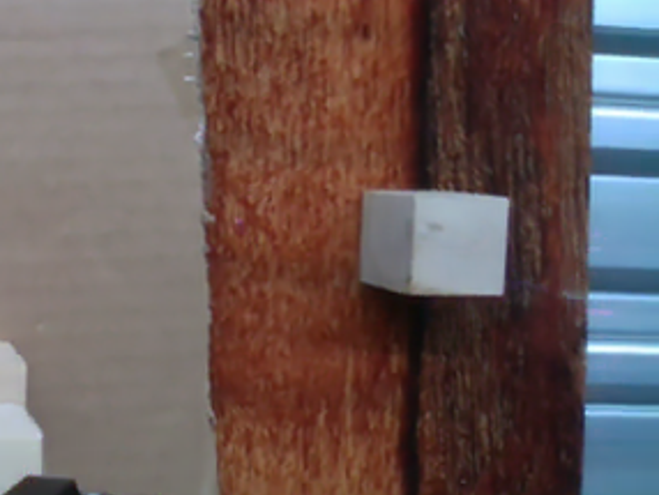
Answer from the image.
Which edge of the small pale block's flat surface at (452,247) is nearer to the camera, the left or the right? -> Left
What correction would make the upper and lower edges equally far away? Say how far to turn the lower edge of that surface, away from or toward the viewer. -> Turn it 6 degrees toward the viewer
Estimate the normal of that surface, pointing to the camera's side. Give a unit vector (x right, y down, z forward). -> [0.45, 0.09, -0.89]
